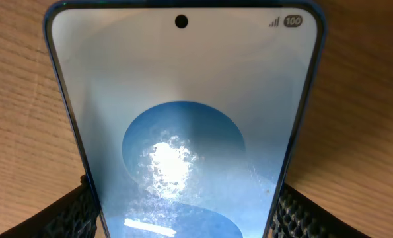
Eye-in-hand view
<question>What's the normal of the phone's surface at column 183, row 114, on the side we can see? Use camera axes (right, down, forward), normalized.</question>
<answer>x=0.00, y=0.44, z=-0.90</answer>
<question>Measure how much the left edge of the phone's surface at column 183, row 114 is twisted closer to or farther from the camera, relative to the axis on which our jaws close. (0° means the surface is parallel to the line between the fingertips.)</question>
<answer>Farther from the camera by 2°.</answer>
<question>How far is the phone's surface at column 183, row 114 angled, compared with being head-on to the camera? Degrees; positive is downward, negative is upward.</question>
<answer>25</answer>
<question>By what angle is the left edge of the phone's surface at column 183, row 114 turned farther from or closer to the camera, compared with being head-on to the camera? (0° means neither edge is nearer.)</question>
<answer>Farther from the camera by 4°.</answer>
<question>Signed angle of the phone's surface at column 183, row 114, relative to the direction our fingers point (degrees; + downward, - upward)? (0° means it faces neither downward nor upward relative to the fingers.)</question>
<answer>0</answer>
